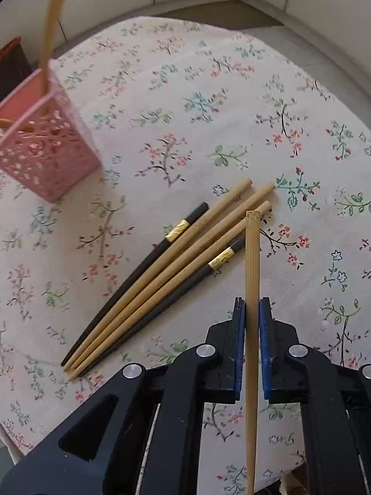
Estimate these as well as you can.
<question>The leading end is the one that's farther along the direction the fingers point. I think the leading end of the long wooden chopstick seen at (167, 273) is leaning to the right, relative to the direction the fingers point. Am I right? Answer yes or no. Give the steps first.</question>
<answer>Ends: right (273, 184); left (71, 368)
Axis, left to right (right, down, forward): [0.76, -0.65, 0.01]
Fingers: [0.27, -0.26, 0.93]
Result: Yes.</answer>
